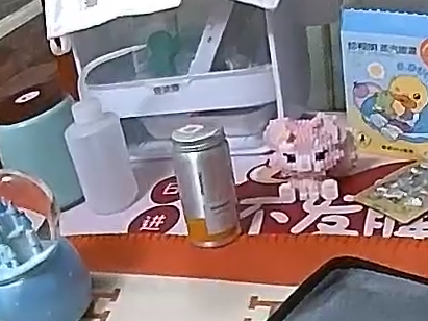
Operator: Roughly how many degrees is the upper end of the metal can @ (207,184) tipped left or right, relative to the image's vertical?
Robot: Left by 8 degrees.
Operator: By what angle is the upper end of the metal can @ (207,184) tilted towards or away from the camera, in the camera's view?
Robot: Towards by 21 degrees.
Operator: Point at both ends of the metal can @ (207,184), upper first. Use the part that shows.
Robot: (198,122) and (216,246)
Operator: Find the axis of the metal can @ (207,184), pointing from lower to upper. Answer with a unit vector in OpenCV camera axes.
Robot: x=-0.14, y=-0.94, z=-0.32
